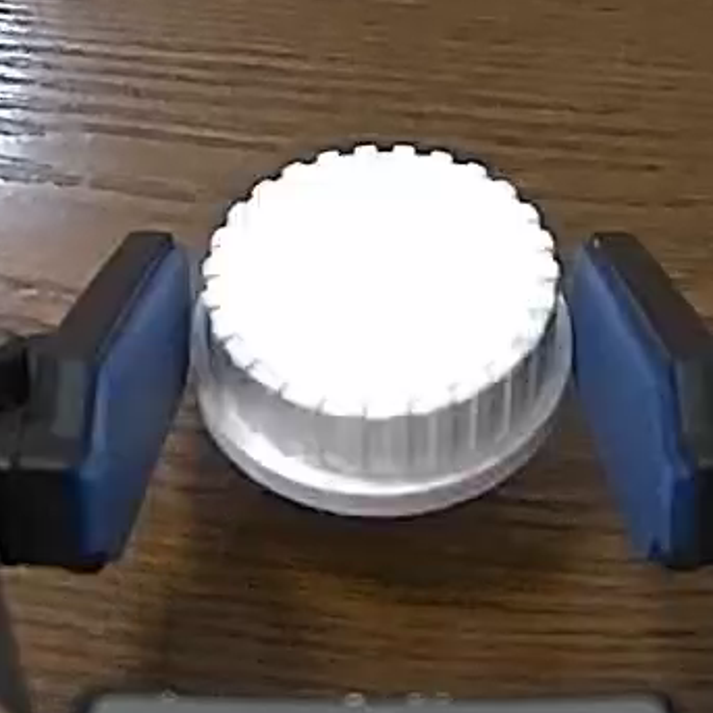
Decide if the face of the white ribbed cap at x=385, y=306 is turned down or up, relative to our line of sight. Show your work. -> Normal (right, down, forward): x=-0.05, y=-0.58, z=-0.81
Result: up
